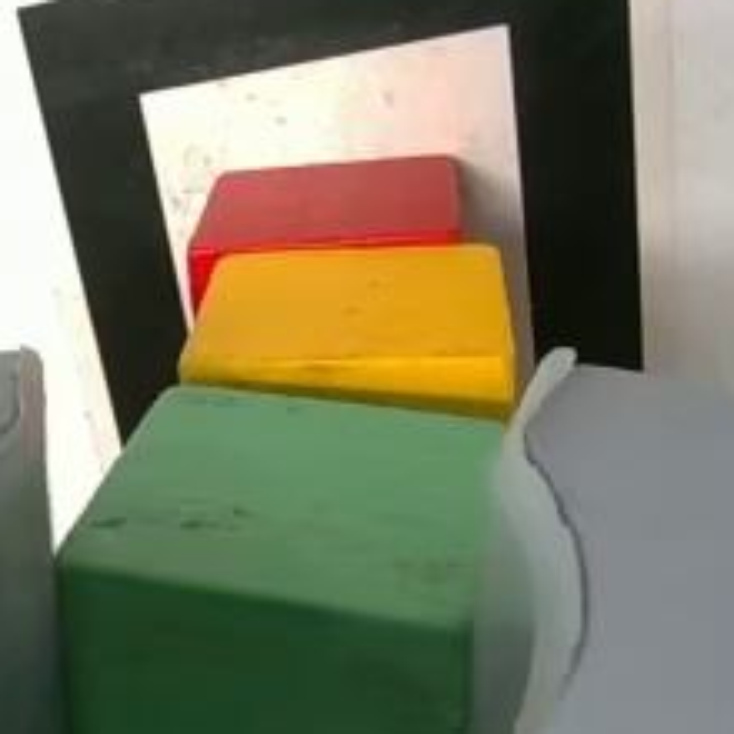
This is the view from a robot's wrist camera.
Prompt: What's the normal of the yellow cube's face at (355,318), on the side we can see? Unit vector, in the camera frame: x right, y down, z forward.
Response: x=-0.04, y=-0.89, z=-0.45

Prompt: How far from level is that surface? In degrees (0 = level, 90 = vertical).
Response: 88°

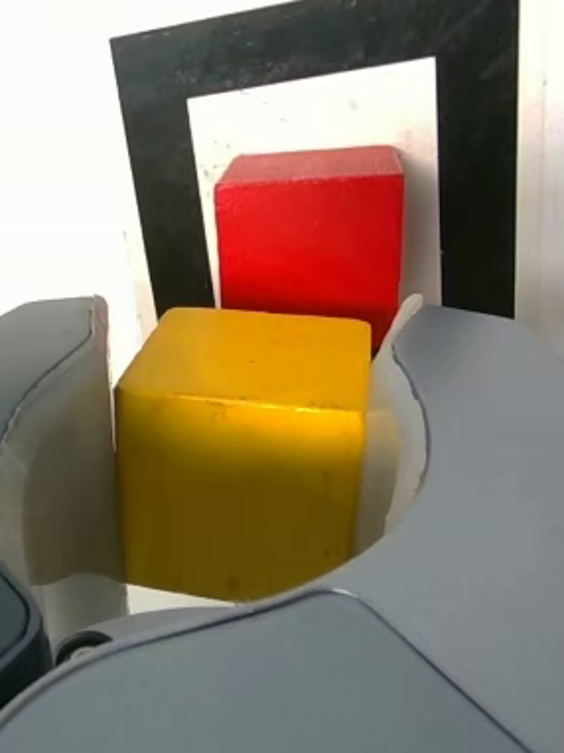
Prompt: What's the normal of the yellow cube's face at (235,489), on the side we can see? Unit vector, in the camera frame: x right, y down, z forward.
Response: x=-0.10, y=0.32, z=-0.94

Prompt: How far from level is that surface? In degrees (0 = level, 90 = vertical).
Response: 6°

